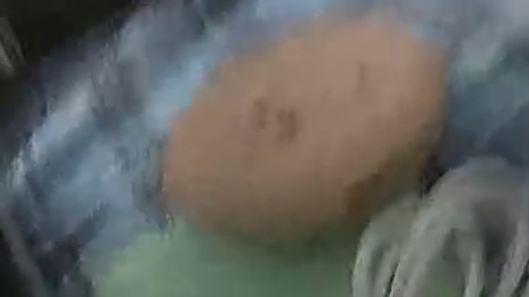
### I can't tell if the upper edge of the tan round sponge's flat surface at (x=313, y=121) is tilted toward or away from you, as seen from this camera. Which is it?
Away

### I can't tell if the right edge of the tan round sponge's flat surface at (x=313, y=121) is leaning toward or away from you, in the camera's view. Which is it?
Toward

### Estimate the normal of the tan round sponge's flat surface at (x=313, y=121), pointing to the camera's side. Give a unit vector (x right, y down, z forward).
[-0.39, -0.72, -0.58]

